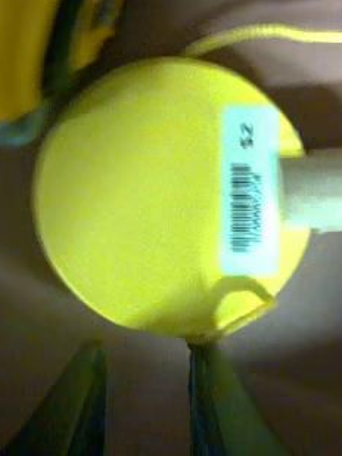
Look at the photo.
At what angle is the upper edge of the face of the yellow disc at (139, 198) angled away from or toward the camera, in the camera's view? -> 11° toward.
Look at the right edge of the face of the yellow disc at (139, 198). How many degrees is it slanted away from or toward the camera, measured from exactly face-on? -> 4° toward.
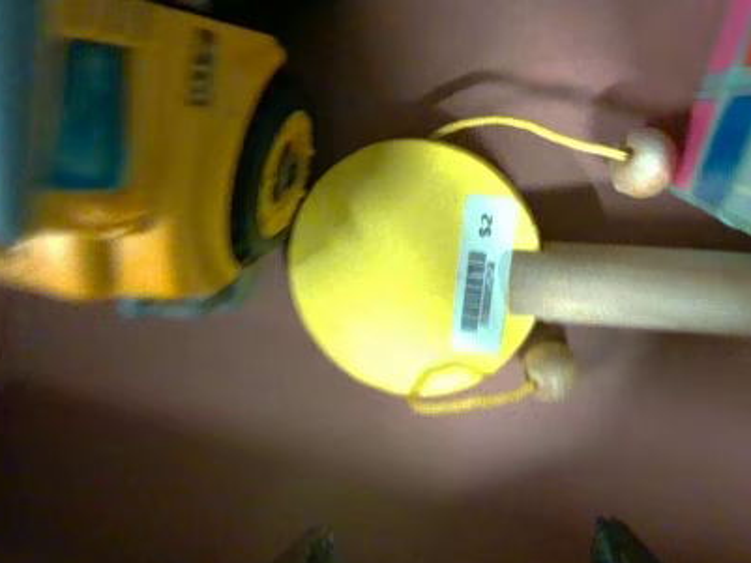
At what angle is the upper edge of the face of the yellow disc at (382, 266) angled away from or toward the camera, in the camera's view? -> 11° toward.
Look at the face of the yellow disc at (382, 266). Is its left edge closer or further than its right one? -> Further.
